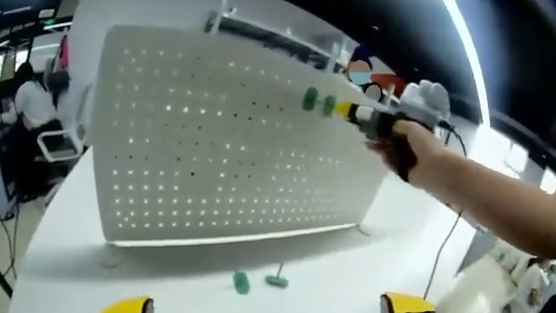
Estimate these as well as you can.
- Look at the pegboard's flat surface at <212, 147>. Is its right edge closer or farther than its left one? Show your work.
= Normal (right, down, forward): x=0.47, y=0.37, z=-0.80
Result: Farther.
